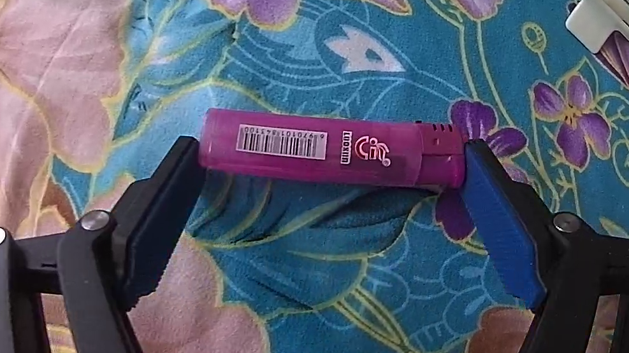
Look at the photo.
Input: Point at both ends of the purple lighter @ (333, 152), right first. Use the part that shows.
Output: (467, 159) and (200, 136)
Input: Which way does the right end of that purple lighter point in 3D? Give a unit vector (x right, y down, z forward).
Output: x=1.00, y=0.09, z=0.03
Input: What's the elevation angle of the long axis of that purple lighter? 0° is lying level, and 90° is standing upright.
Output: 2°
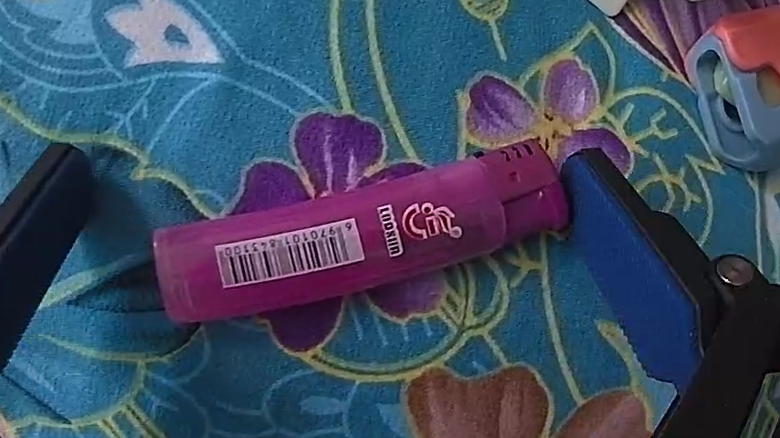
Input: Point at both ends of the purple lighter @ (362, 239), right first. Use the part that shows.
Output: (559, 169) and (158, 286)
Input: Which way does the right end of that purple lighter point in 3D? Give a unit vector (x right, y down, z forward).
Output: x=0.94, y=-0.29, z=0.17
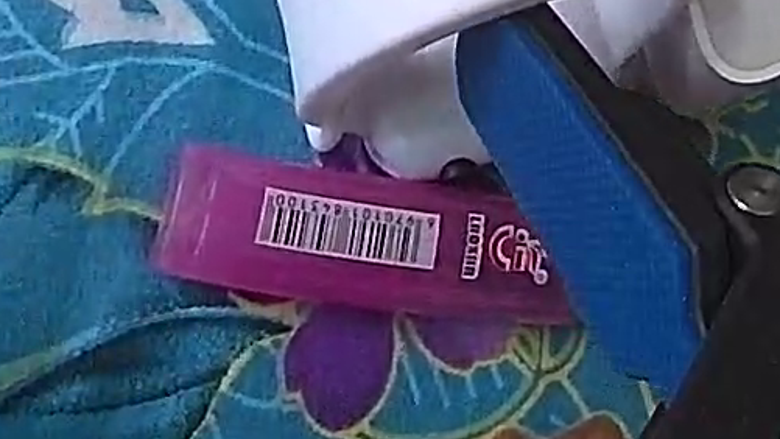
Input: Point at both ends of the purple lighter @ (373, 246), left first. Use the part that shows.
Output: (166, 202) and (582, 274)
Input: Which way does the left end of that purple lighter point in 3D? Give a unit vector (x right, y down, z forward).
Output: x=-0.92, y=-0.20, z=-0.35
